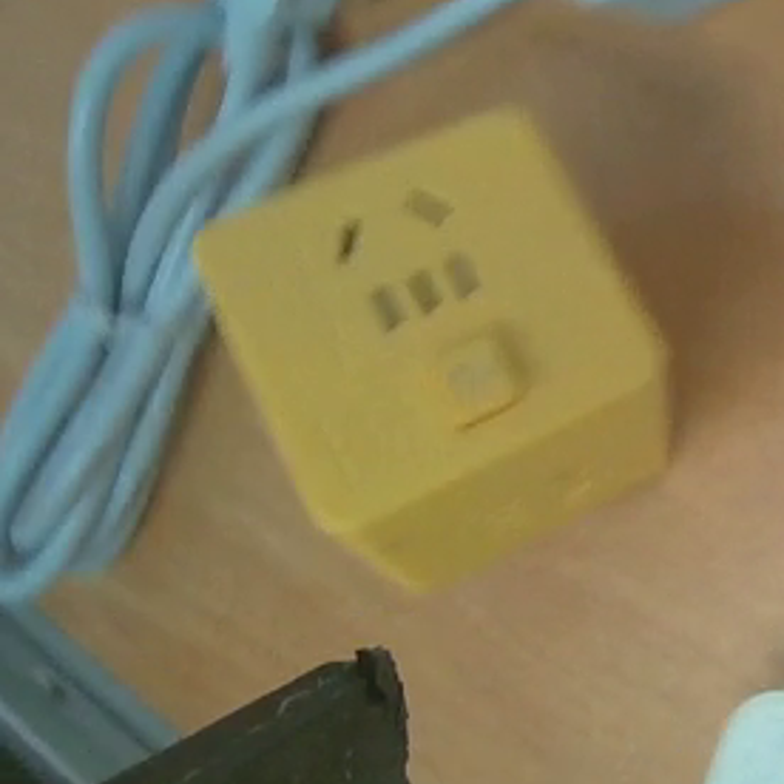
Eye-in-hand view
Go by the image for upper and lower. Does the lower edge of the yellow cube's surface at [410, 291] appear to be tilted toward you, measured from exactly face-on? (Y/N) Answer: Y
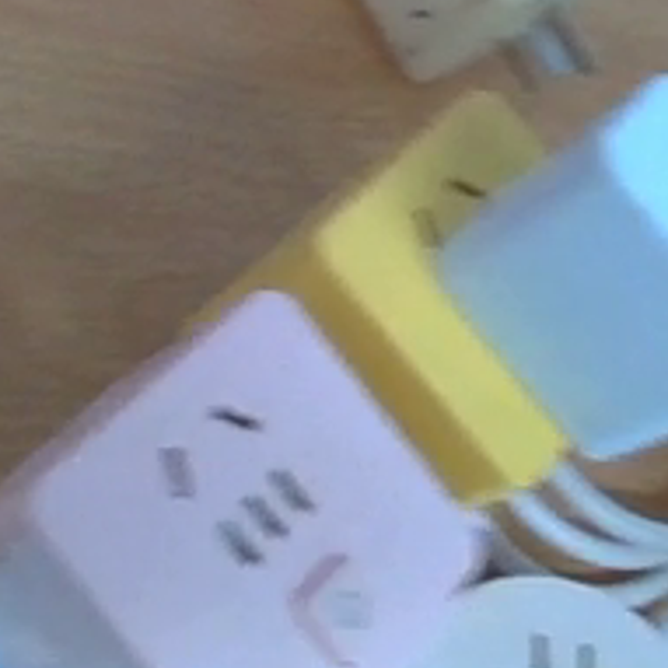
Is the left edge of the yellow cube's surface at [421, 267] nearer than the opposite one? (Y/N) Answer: Y
